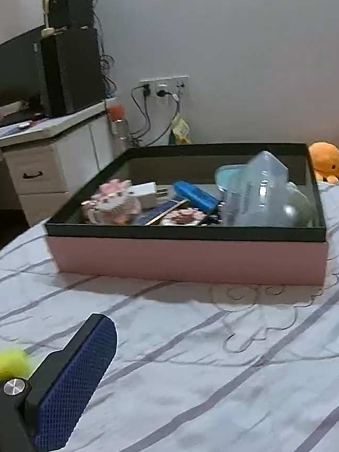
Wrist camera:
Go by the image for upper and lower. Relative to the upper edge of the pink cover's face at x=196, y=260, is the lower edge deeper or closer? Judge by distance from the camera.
Deeper
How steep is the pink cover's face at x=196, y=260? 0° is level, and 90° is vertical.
88°
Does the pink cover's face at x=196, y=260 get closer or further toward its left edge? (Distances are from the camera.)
Further
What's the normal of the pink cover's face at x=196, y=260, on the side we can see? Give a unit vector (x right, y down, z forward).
(-0.30, 0.49, -0.82)
